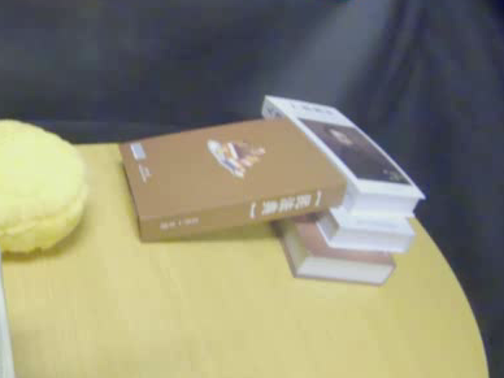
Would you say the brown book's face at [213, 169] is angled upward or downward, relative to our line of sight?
Upward
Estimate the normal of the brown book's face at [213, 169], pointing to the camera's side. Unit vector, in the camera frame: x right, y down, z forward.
[0.07, -0.77, -0.64]
